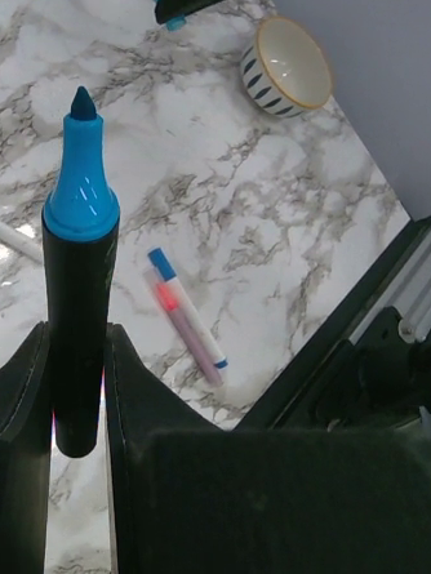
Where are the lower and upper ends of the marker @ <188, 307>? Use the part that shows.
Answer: <224, 367> and <153, 249>
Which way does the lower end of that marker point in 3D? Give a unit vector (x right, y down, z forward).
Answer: x=0.50, y=0.85, z=0.14
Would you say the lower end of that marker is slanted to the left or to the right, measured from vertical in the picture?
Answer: to the right
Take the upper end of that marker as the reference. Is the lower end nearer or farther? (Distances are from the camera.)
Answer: farther
